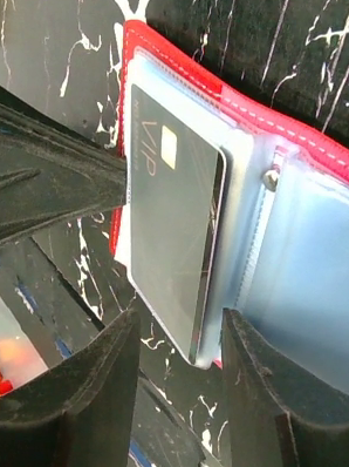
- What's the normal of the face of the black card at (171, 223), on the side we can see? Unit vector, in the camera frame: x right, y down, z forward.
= x=-0.85, y=0.26, z=-0.46
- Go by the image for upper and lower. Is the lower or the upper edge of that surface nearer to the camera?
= upper
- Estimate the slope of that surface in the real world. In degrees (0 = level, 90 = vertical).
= 6 degrees
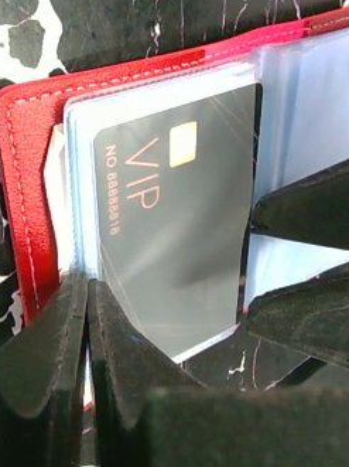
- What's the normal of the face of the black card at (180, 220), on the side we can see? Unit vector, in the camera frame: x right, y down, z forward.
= x=0.66, y=0.34, z=-0.67
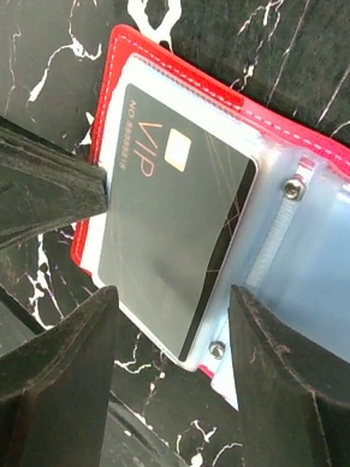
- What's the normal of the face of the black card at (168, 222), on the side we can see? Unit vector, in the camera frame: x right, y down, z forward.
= x=-0.65, y=0.29, z=-0.70
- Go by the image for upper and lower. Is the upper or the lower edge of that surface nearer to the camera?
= upper
